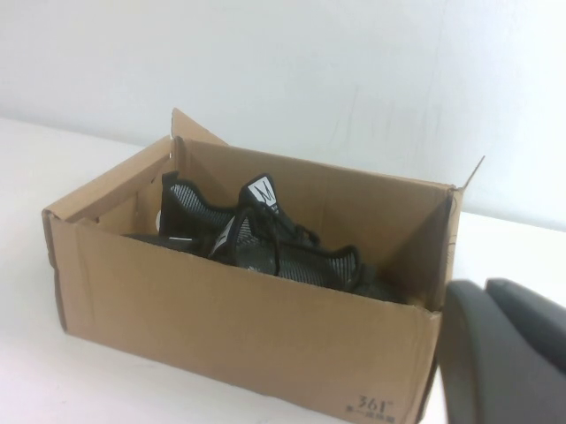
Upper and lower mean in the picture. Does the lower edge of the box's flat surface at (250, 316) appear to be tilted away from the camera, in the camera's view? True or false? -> True.
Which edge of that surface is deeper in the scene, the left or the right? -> Left.
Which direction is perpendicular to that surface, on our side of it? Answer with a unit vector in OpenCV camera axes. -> (-0.34, 0.45, -0.83)
